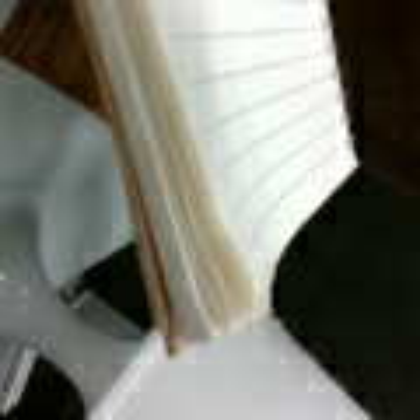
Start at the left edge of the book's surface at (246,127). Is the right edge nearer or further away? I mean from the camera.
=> further away
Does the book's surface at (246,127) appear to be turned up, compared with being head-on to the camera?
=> yes
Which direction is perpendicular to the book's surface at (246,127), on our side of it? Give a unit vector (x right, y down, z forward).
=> x=0.88, y=-0.11, z=-0.46
